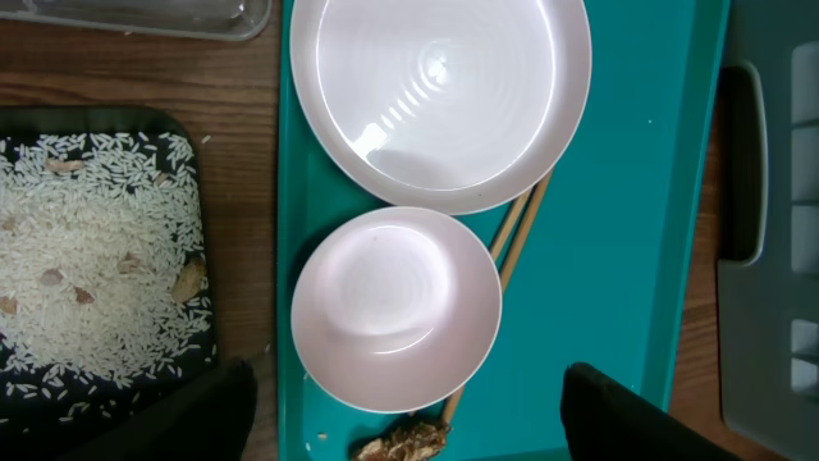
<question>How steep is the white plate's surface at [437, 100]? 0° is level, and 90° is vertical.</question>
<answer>1°.</answer>
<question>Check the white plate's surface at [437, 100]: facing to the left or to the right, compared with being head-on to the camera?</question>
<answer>Right.</answer>
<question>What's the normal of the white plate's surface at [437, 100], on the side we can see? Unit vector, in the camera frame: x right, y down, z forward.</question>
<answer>x=0.22, y=0.15, z=-0.96</answer>
